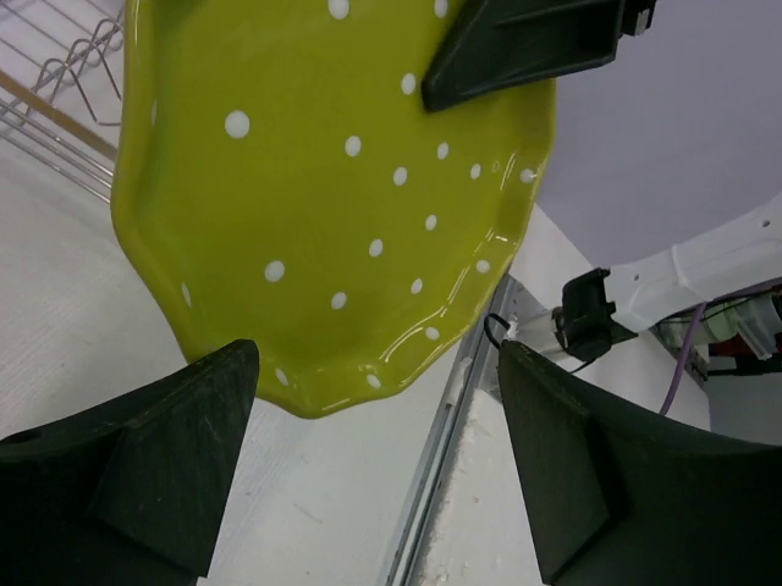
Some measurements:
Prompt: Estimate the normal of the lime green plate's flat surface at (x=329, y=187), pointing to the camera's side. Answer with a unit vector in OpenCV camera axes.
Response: (0.66, 0.35, -0.66)

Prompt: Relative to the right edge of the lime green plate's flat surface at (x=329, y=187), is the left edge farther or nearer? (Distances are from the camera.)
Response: Nearer.

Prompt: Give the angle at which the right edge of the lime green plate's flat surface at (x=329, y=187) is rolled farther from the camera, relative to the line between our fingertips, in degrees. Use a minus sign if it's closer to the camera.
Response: 42

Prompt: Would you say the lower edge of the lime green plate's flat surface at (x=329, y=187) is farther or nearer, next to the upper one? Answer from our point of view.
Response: Farther.

